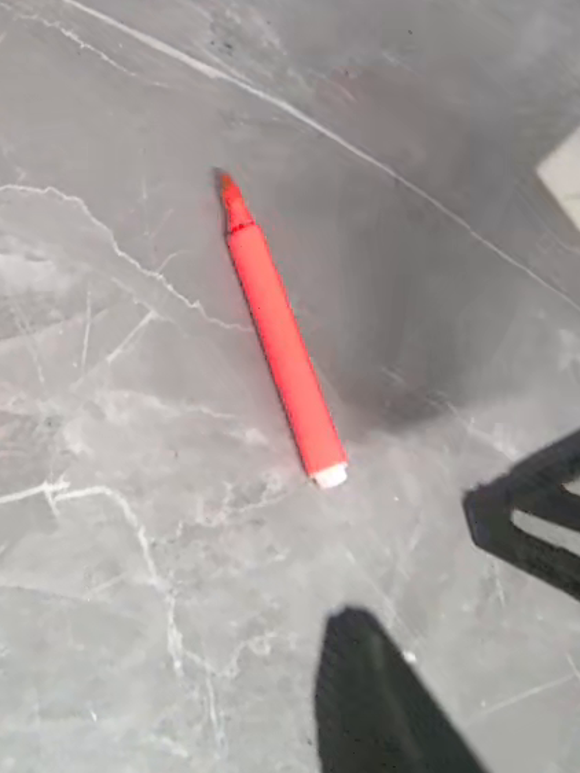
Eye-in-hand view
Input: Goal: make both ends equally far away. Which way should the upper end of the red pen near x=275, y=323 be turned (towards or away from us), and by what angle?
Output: Turn it 10 degrees towards us
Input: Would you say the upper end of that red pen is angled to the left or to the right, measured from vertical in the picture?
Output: To the left
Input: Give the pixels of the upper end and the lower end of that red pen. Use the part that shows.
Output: x=222, y=172 and x=333, y=486
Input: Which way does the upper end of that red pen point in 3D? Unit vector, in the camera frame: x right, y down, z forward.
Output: x=-0.34, y=-0.94, z=0.10
